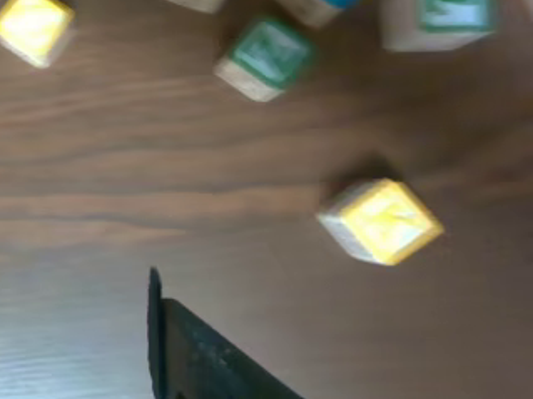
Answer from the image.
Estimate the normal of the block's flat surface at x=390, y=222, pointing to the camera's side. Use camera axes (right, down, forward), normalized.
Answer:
(0.27, -0.01, -0.96)
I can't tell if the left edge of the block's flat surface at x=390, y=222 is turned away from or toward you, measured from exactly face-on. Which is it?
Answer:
Toward me
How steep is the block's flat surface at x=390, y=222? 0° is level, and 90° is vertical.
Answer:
1 degree
